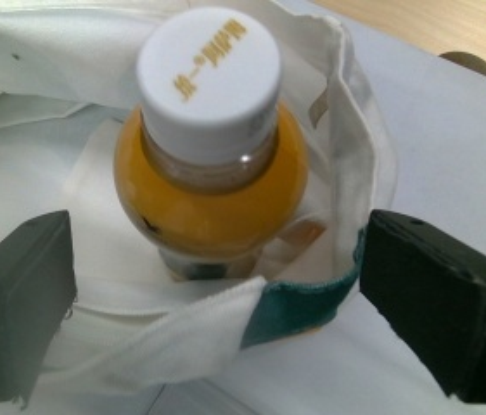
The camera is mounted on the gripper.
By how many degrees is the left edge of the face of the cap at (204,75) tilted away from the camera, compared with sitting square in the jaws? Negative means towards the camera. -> 5
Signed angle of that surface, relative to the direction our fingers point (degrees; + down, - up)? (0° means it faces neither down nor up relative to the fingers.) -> -36
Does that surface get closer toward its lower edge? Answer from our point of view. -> Yes
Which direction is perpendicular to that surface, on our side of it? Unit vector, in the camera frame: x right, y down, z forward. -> (0.08, -0.31, -0.95)
